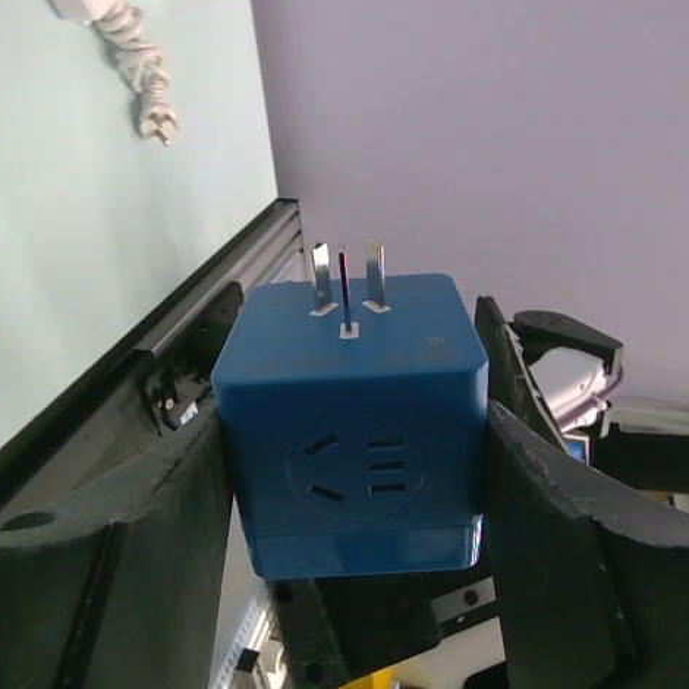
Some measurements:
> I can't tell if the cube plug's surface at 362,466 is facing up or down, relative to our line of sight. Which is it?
down
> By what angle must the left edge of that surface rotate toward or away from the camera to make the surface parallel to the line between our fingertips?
turn it 1 degree away from the camera
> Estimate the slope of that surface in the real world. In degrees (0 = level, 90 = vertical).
74 degrees
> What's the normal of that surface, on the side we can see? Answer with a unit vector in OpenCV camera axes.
(-0.02, 0.45, -0.89)
